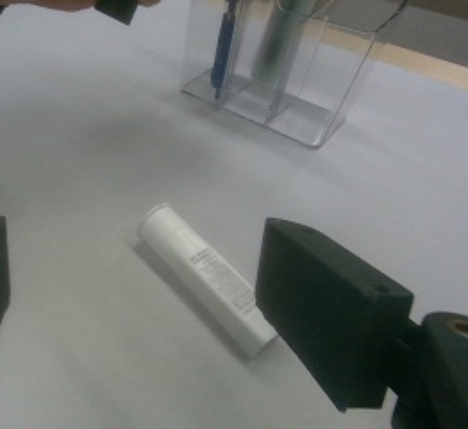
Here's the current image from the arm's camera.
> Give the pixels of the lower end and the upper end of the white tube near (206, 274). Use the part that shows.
(266, 346) and (151, 210)
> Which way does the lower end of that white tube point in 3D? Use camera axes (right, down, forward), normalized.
[0.65, 0.69, -0.32]
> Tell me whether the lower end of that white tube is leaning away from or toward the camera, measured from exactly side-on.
toward
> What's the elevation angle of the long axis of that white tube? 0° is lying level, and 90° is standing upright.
4°
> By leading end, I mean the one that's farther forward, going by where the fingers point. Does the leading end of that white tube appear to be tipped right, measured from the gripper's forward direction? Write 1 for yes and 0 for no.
0
